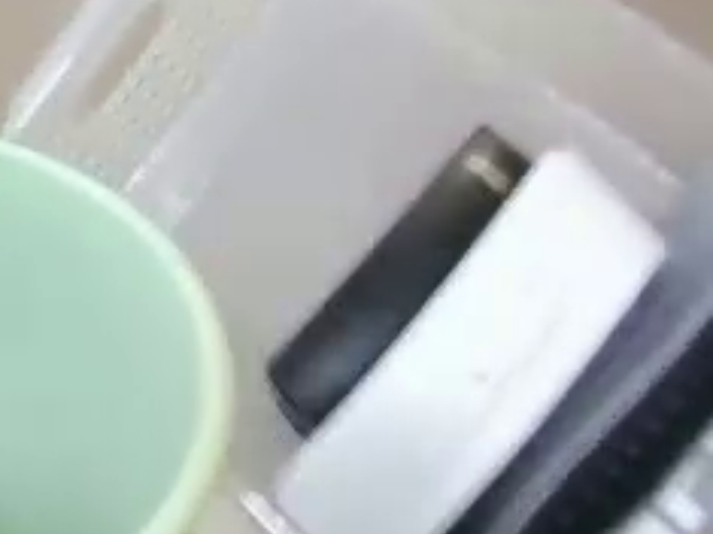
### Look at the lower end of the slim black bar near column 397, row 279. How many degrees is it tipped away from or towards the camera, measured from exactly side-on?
16 deg towards the camera.

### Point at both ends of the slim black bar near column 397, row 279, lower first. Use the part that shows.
column 277, row 410 and column 509, row 141

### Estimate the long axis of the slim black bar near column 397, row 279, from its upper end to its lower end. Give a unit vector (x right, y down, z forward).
x=-0.66, y=0.71, z=-0.24

